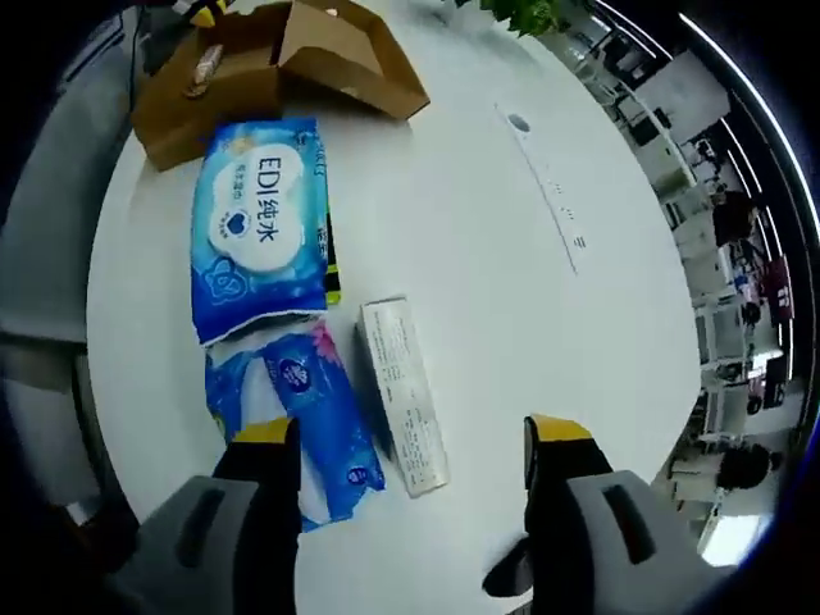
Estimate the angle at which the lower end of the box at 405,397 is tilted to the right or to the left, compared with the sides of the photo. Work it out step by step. Ends: lower 432,492; upper 382,300
Result: To the right by 15 degrees
